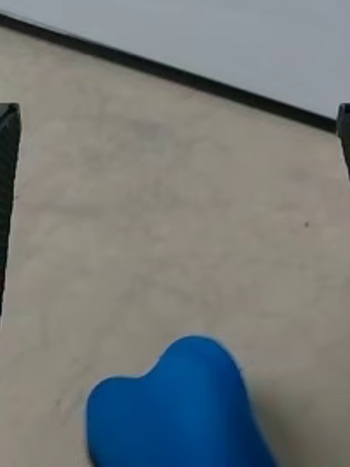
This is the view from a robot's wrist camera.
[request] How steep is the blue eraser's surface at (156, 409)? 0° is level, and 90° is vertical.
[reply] 25°
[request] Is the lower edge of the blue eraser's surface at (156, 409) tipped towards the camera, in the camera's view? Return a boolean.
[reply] true
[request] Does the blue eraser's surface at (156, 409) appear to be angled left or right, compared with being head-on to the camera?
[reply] left
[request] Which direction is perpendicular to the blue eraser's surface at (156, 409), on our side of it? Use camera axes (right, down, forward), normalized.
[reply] [-0.39, -0.51, -0.77]
